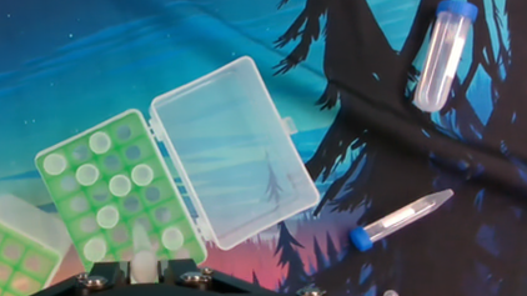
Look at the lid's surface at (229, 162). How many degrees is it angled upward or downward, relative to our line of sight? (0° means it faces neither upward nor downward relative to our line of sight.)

Down by 3°

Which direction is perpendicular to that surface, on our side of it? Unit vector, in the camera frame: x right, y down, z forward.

(0.19, 0.03, -0.98)

